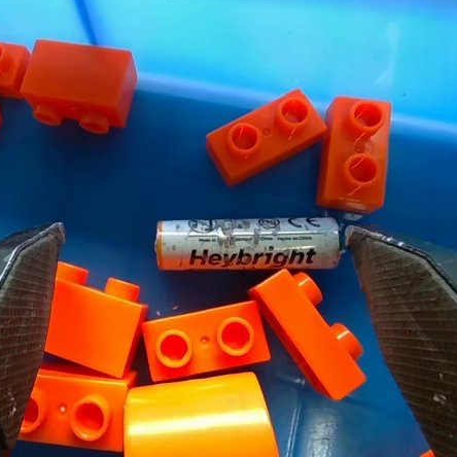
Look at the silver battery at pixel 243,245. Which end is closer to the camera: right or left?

Left.

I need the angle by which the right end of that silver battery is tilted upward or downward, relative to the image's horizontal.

1° up.

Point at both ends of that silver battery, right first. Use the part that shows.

341,242 and 155,247

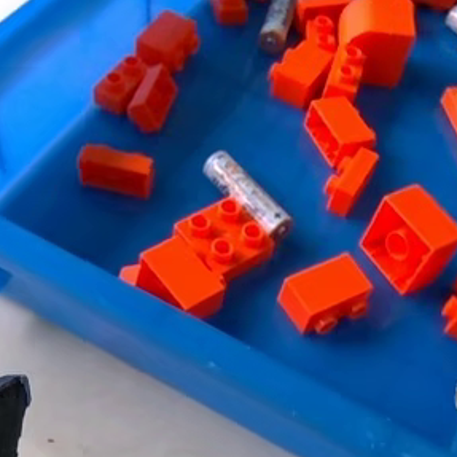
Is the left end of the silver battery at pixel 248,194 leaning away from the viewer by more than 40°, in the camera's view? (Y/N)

N

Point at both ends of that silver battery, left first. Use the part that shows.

208,157 and 287,231

